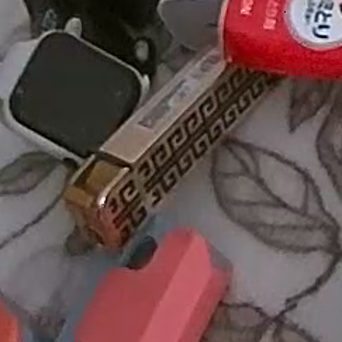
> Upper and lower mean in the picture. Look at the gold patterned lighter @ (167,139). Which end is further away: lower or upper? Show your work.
Ends: upper (257,52); lower (80,230)
Axis, lower to upper (right, down, forward): [0.64, -0.64, 0.43]
Result: Upper.
